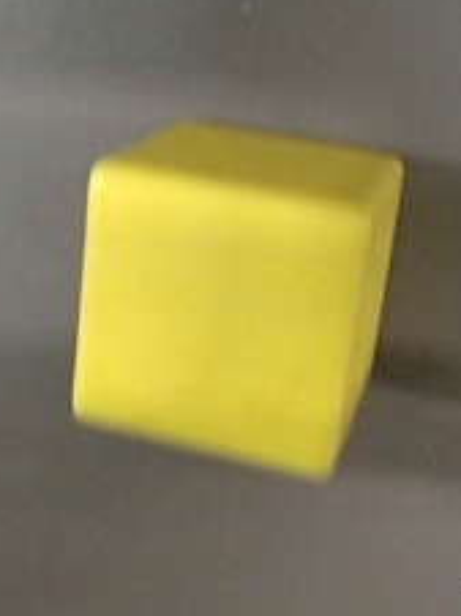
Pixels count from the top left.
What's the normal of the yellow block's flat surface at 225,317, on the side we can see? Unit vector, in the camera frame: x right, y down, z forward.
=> (-0.26, 0.30, -0.92)
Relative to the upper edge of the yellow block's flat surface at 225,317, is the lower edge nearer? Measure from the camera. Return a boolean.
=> False
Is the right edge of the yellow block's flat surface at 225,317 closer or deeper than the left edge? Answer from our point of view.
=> Closer
